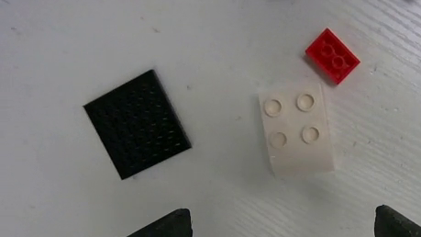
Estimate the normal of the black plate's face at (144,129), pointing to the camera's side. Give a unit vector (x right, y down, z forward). [-0.32, 0.04, -0.95]
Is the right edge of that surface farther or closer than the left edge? Closer.
